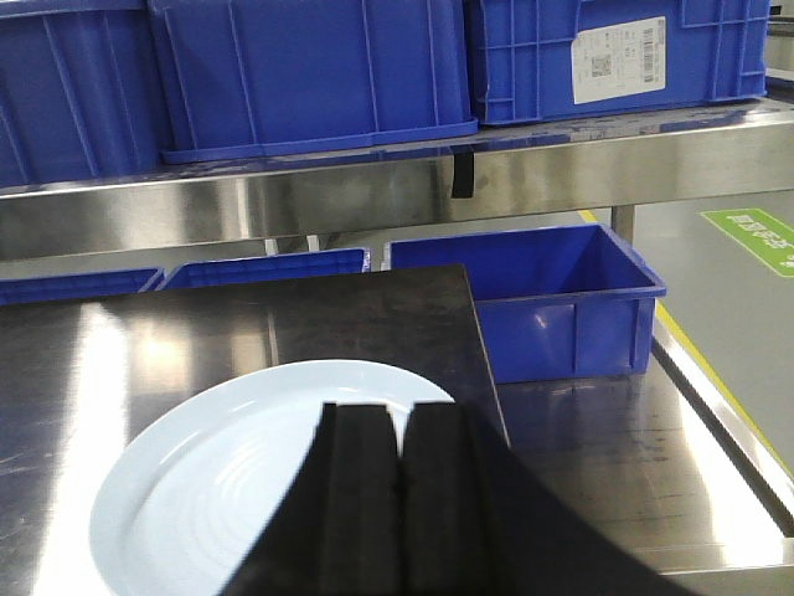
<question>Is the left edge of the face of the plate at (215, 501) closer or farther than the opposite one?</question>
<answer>Farther</answer>
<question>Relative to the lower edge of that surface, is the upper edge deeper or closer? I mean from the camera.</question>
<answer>Deeper</answer>
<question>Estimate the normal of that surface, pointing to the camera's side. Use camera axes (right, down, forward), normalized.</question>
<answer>(-0.08, -0.89, -0.45)</answer>
